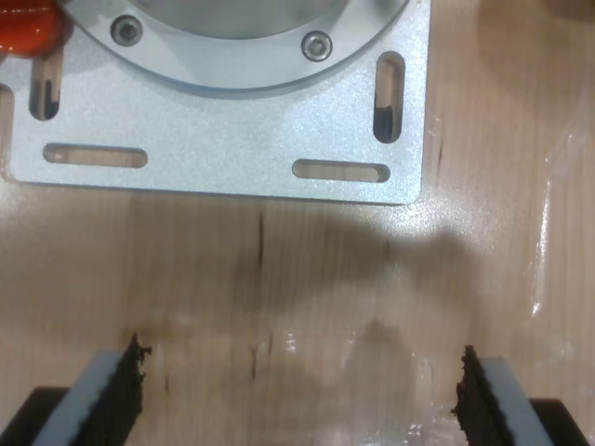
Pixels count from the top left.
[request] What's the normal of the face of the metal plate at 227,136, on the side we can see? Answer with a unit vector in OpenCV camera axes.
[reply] x=0.07, y=0.02, z=-1.00
